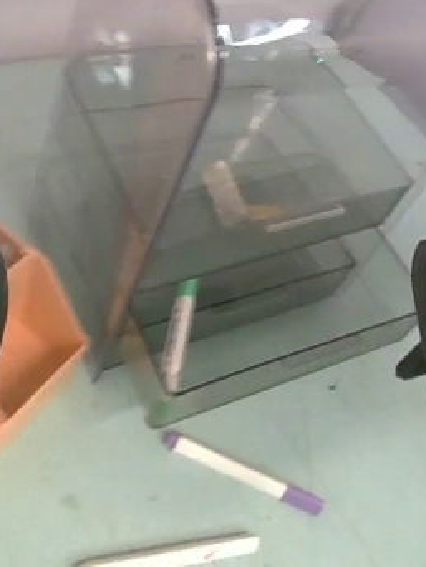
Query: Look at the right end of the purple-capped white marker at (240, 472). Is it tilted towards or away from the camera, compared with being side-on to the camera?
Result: away
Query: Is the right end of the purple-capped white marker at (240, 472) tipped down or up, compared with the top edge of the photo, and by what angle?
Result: down by 25°
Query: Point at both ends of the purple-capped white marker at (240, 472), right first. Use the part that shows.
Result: (322, 510) and (162, 436)
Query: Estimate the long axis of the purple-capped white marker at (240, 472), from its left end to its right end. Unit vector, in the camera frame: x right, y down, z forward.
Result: (0.90, 0.42, 0.08)
